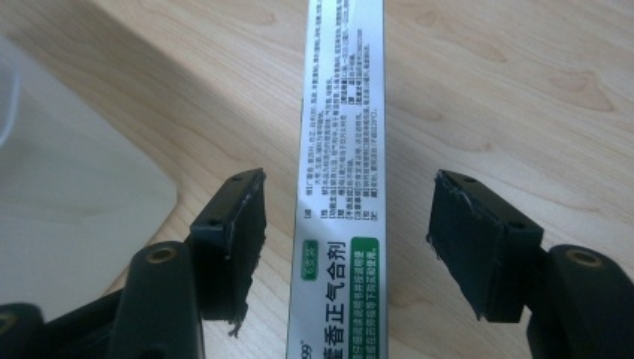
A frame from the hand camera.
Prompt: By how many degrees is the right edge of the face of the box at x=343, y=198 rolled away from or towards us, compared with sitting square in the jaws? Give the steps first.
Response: Normal (right, down, forward): (-0.08, -0.25, -0.96)
Line between the fingertips: (1.00, 0.01, 0.01)
Result: towards by 5°

